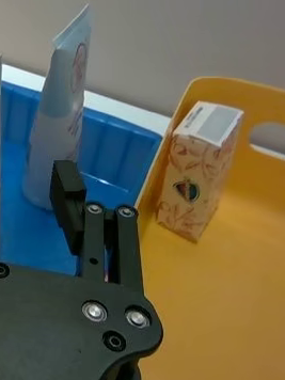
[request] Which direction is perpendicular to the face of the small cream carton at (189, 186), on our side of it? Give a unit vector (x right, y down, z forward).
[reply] [-0.34, 0.56, -0.76]
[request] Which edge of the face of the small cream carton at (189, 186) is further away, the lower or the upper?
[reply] Lower
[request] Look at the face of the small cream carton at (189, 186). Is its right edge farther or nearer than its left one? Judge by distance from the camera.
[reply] Nearer
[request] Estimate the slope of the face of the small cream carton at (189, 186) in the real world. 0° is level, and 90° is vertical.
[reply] 88 degrees
